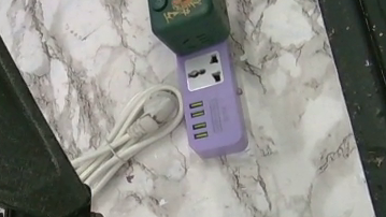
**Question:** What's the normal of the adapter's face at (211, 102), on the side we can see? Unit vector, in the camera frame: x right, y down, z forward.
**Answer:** [-0.26, -0.31, -0.91]

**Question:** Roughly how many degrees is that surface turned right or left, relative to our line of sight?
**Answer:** left by 14 degrees

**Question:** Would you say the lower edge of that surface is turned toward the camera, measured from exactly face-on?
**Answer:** yes

